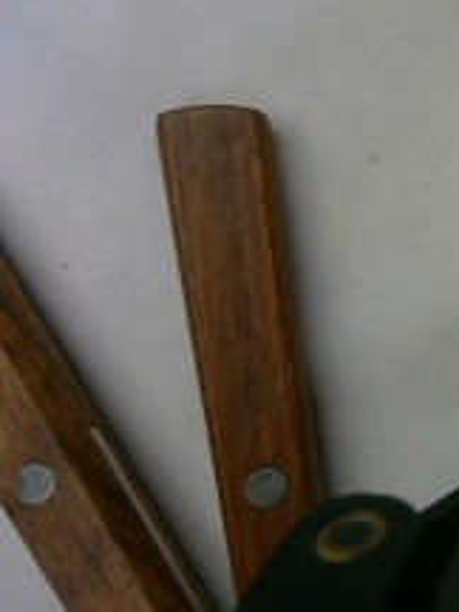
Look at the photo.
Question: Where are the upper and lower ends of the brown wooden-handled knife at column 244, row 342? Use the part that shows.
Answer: column 204, row 108 and column 287, row 577

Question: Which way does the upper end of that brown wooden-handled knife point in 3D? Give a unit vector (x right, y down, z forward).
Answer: x=-0.16, y=-0.98, z=0.10

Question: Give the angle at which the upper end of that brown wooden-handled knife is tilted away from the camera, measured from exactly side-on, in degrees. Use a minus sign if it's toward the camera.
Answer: 3

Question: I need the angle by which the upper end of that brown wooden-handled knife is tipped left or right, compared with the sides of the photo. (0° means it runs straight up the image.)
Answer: left by 10 degrees

